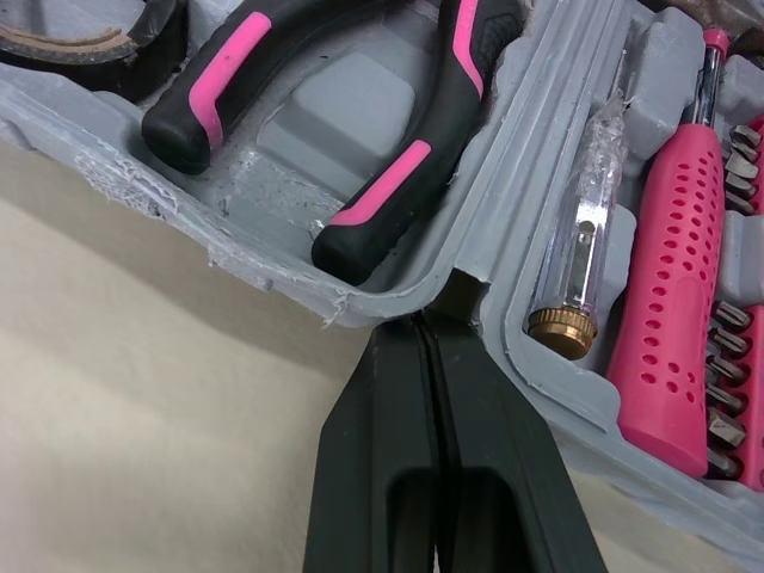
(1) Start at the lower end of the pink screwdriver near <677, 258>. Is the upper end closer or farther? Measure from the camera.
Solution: farther
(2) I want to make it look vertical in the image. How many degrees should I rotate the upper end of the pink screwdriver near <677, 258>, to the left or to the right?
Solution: turn it 9° to the left
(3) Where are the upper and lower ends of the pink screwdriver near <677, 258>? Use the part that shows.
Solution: <712, 29> and <644, 464>
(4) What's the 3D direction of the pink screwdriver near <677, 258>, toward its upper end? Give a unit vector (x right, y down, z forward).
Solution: [0.41, -0.79, 0.46]
